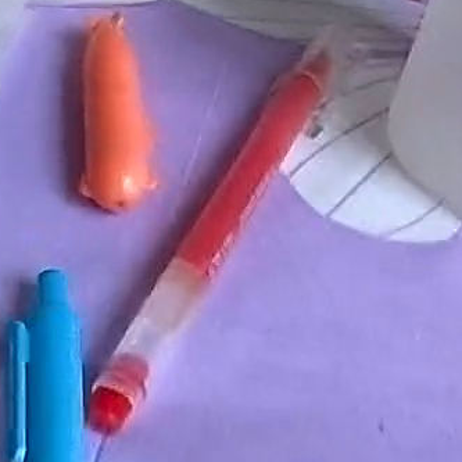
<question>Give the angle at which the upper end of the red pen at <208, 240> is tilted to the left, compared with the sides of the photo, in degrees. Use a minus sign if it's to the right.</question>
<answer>-32</answer>
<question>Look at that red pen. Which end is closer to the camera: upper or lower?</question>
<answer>the lower end</answer>
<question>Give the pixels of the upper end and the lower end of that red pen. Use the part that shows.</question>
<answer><327, 53> and <90, 431></answer>
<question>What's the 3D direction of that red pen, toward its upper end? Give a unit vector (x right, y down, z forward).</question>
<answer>x=0.39, y=-0.64, z=0.66</answer>
